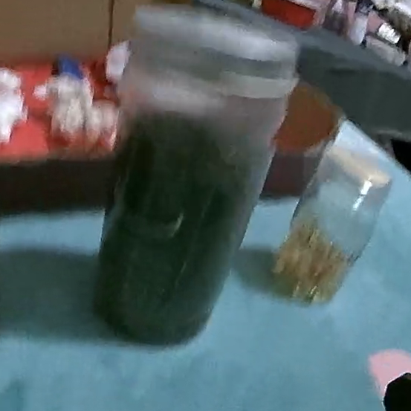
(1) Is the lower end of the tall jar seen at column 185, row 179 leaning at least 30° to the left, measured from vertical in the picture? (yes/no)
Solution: No.
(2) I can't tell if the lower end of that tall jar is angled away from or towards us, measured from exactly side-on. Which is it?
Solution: Away from us.
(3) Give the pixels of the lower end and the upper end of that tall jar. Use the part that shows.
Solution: column 138, row 343 and column 219, row 14
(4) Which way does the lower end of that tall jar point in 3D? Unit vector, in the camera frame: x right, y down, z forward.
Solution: [-0.27, 0.83, 0.49]
